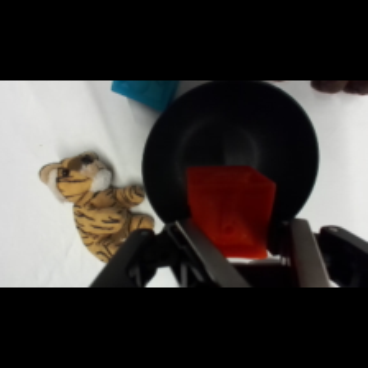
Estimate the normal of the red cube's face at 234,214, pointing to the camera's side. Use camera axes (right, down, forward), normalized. (-0.07, 0.24, -0.97)
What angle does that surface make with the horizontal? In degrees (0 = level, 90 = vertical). 3 degrees
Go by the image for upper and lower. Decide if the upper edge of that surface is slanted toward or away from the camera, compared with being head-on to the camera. Toward
